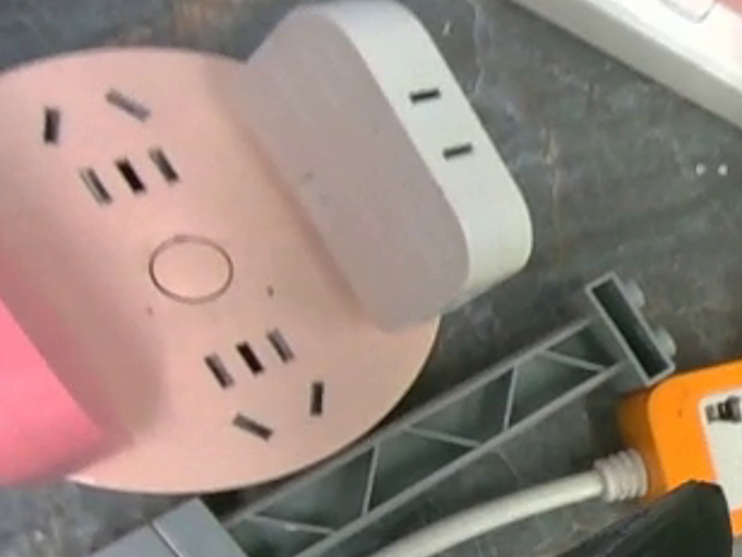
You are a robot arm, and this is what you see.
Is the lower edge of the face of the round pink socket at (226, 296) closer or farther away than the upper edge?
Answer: Closer
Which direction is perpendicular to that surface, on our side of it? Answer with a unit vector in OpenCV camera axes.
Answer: [0.06, -0.17, -0.98]
